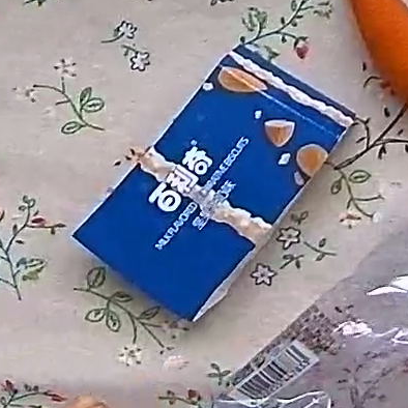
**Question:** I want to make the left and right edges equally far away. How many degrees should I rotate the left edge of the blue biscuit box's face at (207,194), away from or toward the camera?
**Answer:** Turn it toward the camera by 5°

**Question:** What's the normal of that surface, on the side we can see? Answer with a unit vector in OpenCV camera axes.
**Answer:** (-0.09, -0.01, -1.00)

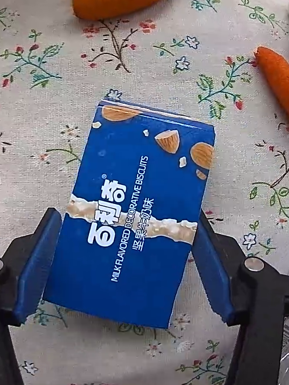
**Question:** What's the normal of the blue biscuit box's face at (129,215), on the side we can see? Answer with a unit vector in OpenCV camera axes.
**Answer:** (0.06, -0.06, -1.00)

